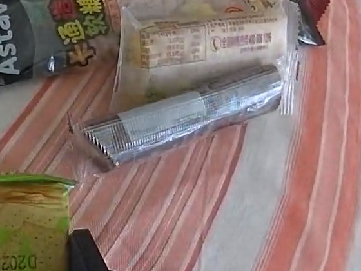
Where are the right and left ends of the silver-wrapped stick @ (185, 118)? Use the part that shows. (290, 79) and (76, 154)
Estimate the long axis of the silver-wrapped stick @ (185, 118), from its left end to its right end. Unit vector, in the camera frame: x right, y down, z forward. [0.79, -0.27, 0.55]
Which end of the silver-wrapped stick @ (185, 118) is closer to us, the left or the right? left
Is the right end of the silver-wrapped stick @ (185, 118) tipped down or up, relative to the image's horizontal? up
